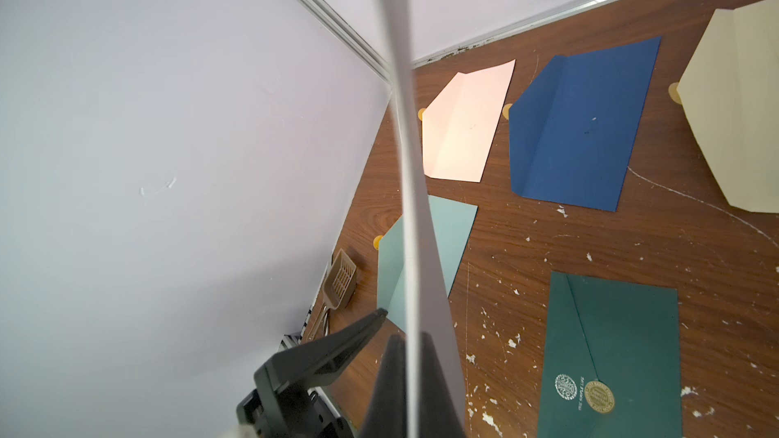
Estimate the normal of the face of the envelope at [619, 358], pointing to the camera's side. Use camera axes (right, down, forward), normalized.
x=-0.69, y=-0.39, z=-0.61
